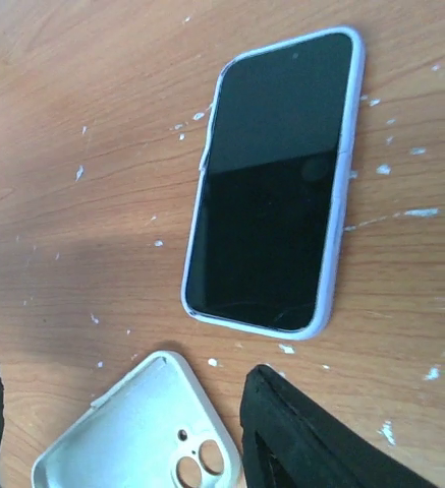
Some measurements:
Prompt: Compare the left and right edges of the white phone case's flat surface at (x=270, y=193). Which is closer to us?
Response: the right edge

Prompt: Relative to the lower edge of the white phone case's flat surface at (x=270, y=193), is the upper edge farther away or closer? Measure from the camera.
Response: farther away

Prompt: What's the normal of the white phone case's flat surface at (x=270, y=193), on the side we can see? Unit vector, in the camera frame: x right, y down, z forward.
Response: [-0.49, -0.20, -0.85]

